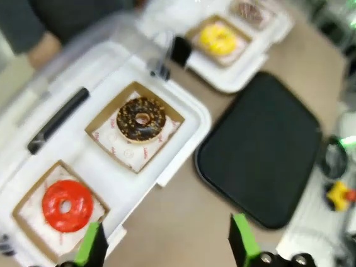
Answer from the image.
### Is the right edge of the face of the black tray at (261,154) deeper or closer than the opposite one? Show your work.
Normal (right, down, forward): [0.21, -0.33, -0.92]
Result: Deeper.

